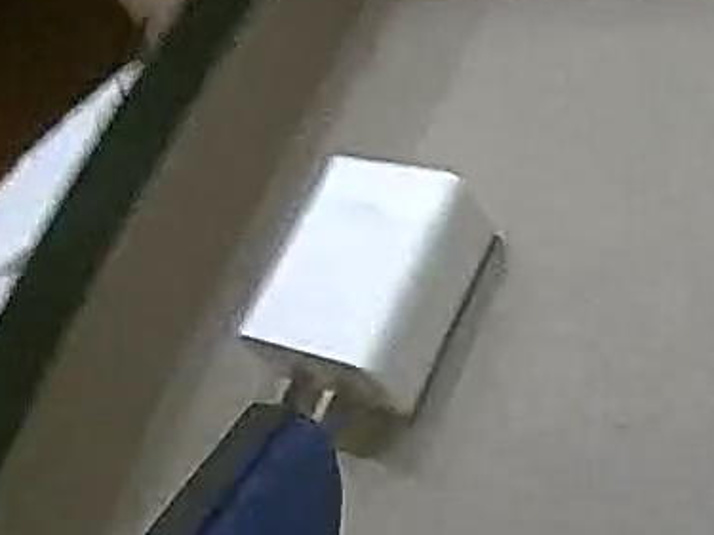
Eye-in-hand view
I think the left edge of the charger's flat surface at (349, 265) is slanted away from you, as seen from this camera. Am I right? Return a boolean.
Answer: True
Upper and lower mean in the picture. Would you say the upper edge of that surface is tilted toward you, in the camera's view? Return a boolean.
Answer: False
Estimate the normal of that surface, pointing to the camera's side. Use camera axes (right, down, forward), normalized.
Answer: [-0.47, -0.53, -0.70]
